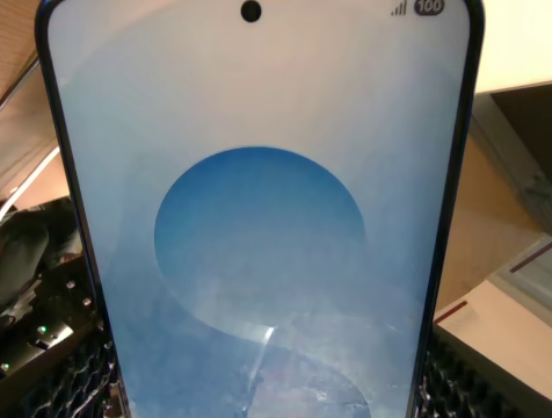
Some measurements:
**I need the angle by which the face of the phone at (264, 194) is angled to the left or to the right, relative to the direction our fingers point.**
2 deg to the left

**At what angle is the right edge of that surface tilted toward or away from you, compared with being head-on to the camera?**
2 deg toward me

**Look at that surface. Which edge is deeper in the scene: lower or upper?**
the lower edge

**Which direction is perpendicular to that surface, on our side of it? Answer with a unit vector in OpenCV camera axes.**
x=-0.01, y=0.33, z=-0.94

